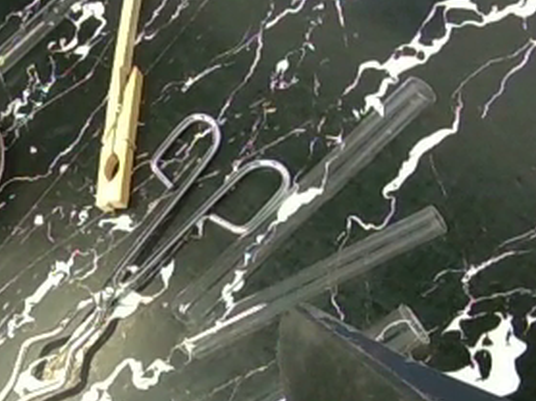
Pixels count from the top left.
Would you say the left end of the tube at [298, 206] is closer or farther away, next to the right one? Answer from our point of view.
Closer

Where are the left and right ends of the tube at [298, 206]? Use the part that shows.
[179, 316] and [428, 86]

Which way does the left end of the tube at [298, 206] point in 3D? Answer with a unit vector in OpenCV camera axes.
(-0.72, 0.69, -0.12)

